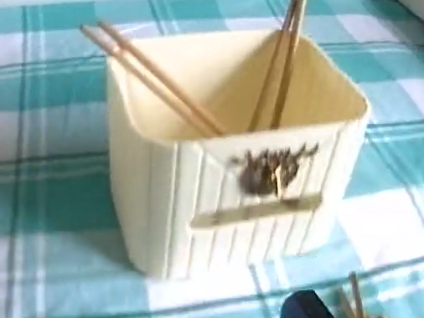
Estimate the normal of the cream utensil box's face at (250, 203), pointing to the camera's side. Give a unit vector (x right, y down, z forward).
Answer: x=0.31, y=0.64, z=-0.70
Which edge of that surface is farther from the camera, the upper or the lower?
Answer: Lower.
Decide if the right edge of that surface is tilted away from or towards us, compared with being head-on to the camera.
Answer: Away.
